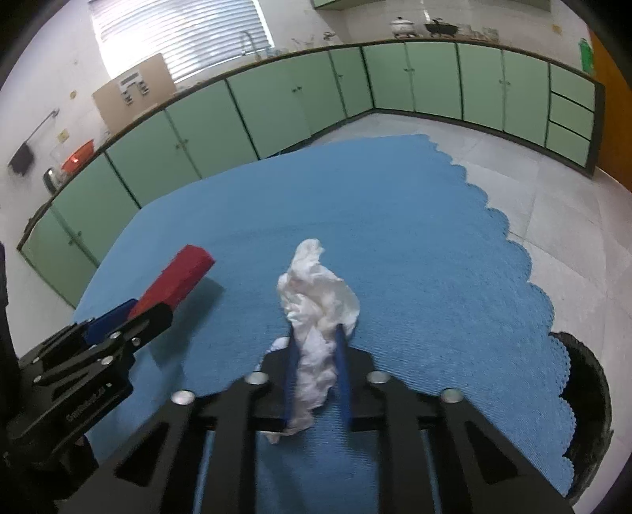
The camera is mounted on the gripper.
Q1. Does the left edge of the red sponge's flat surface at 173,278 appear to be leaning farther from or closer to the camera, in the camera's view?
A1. Farther

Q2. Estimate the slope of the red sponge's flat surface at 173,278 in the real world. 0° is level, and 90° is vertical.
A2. 6°

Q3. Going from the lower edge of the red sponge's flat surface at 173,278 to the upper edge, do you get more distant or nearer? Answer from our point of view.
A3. More distant

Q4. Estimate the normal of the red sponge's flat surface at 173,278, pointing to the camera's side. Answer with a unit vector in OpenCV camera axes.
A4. x=-0.19, y=-0.67, z=-0.72

